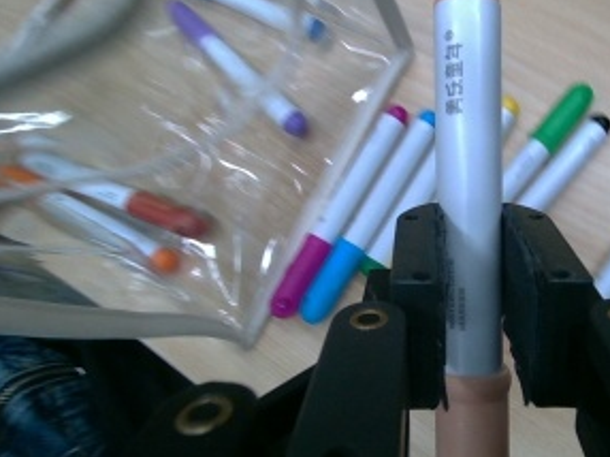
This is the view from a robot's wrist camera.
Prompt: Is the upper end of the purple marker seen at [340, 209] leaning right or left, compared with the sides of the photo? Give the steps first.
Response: Ends: upper [402, 107]; lower [275, 315]
Result: Right

